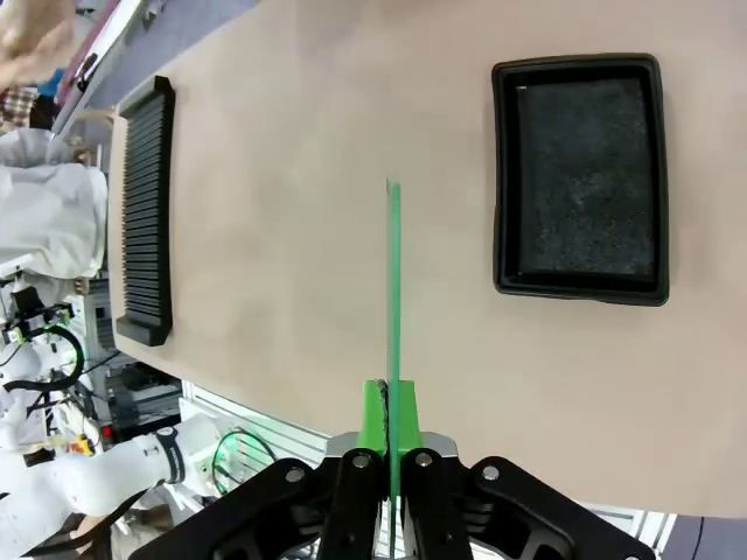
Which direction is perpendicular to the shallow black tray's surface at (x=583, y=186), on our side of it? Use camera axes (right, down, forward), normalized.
x=-0.58, y=0.05, z=-0.81
